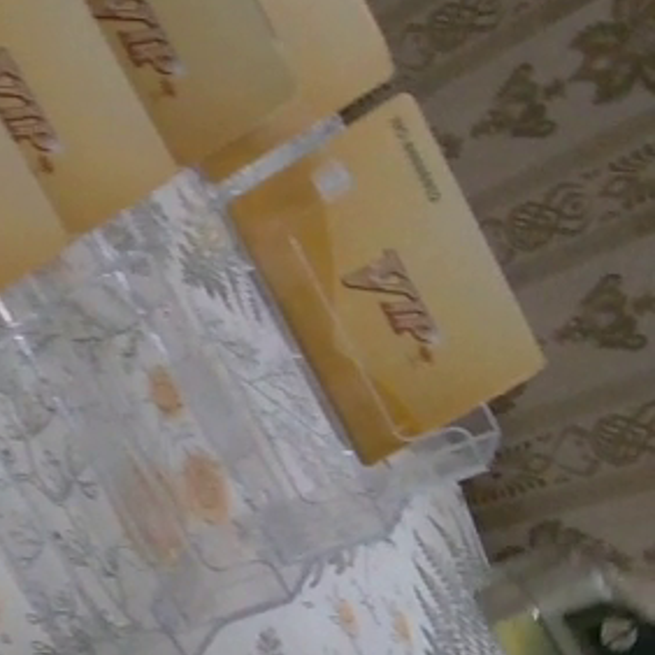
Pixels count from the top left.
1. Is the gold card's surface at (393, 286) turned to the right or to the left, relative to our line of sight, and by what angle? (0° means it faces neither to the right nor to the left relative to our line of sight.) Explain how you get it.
Normal (right, down, forward): (0.36, 0.02, -0.93)
Result: right by 24°
